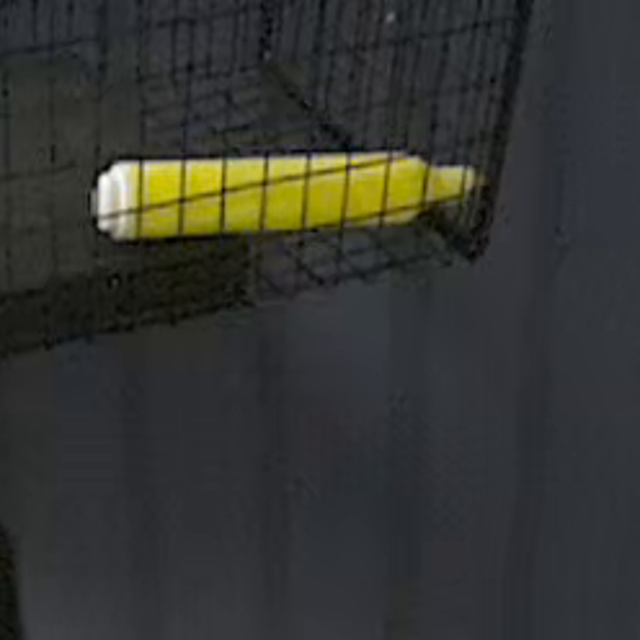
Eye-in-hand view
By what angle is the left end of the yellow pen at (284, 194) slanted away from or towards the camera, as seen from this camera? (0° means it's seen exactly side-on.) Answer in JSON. {"direction": "towards", "degrees": 28}
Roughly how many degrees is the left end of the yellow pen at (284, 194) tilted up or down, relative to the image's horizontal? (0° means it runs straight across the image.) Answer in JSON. {"direction": "down", "degrees": 3}
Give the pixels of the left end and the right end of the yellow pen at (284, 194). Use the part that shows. (94, 203) and (480, 184)
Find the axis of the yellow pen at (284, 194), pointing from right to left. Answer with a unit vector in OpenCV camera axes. (-0.87, 0.01, -0.49)
